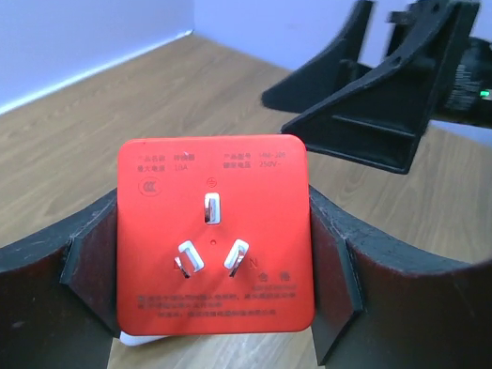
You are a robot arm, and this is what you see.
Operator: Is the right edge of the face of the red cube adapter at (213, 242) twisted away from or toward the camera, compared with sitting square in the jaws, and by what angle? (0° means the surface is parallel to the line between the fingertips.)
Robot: Toward by 1°.
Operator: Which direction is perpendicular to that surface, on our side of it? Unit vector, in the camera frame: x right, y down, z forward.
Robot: [0.02, -0.08, -1.00]
